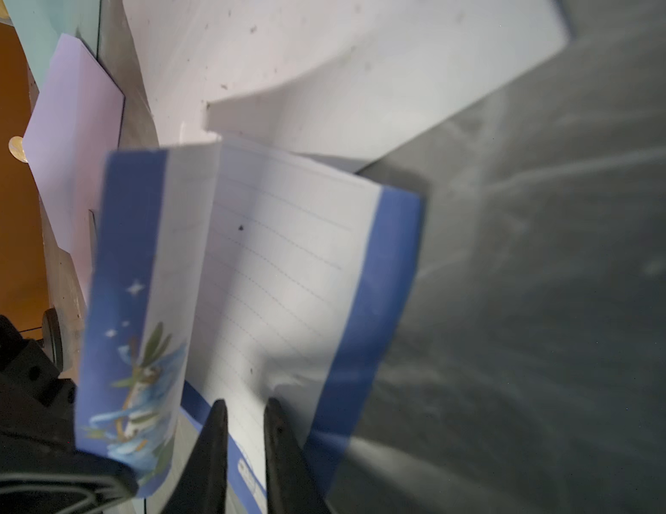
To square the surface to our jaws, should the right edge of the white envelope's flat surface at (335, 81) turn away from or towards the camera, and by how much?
Turn it away from the camera by 47°
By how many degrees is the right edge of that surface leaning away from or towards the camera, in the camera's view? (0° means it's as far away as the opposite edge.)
Towards by 33°
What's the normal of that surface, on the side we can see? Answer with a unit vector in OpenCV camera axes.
(-0.52, 0.14, -0.84)
